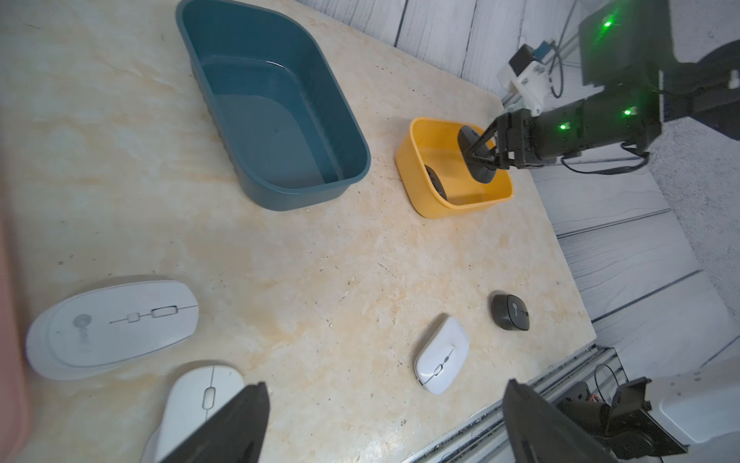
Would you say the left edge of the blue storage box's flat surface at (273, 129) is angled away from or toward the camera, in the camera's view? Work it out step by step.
Normal (right, down, forward): x=0.47, y=-0.38, z=-0.80
Result: Toward
